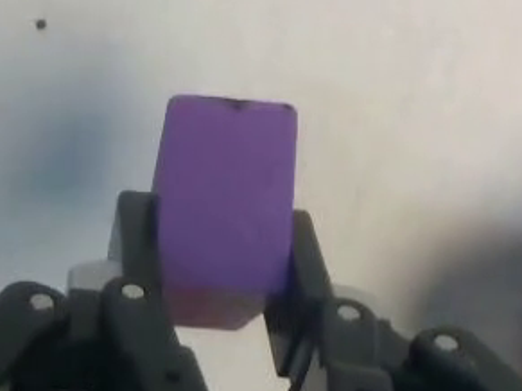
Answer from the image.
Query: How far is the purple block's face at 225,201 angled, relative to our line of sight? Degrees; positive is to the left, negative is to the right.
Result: -10
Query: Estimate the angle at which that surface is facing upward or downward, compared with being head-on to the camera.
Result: 22 degrees up
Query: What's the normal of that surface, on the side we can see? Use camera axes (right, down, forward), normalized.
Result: x=0.19, y=-0.38, z=-0.91
